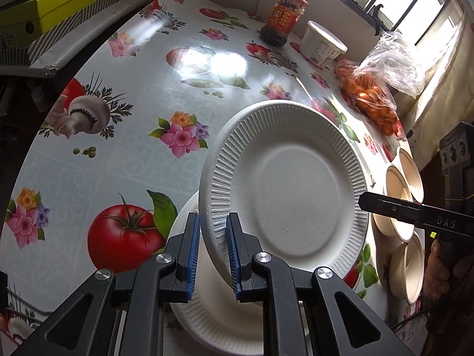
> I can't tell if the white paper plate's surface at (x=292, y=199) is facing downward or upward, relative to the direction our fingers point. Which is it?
Up
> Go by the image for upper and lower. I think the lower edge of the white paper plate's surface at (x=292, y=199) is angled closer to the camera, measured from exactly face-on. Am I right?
Yes
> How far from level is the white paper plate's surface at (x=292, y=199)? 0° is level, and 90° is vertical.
10°
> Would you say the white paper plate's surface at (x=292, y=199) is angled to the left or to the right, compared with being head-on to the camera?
Right
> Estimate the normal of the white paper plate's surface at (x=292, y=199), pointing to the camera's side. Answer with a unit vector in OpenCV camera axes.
(0.34, -0.22, -0.91)
